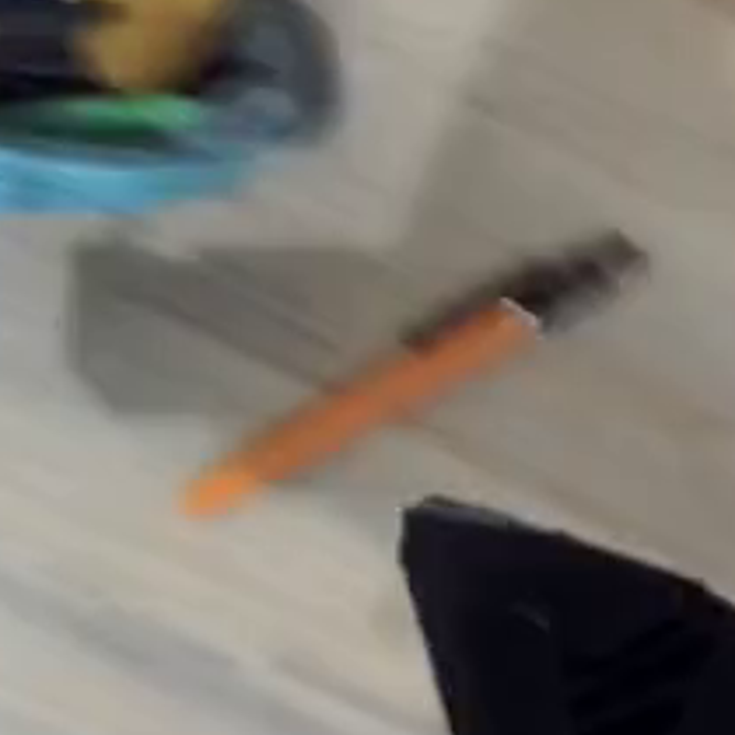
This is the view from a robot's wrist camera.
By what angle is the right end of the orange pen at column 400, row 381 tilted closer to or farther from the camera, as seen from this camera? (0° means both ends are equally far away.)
closer to the camera by 7°
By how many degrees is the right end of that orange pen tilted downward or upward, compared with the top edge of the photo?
upward by 30°
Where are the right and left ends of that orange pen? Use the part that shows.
column 636, row 243 and column 184, row 508
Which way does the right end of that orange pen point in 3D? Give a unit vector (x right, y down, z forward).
(0.85, -0.51, -0.13)
